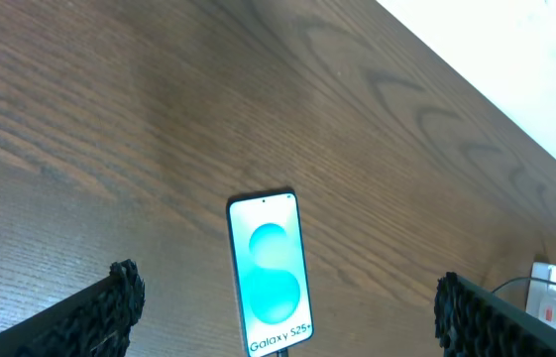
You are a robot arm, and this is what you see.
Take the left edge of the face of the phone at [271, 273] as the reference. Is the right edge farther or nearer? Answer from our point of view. Farther.
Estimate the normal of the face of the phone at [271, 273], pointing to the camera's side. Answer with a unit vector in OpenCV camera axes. x=0.41, y=-0.06, z=-0.91
